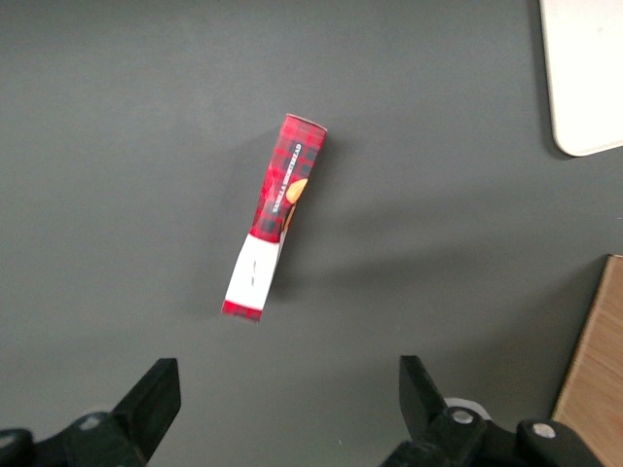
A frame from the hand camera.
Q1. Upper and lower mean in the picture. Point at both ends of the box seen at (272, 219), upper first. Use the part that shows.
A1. (307, 120) and (238, 317)

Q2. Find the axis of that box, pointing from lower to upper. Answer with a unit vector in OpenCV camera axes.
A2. (0.34, -0.92, -0.17)

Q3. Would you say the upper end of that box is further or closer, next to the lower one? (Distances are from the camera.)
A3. Closer.

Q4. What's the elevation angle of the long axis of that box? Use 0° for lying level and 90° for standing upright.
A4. 1°.

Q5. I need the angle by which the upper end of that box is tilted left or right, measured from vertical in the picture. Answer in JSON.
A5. {"direction": "right", "degrees": 19}

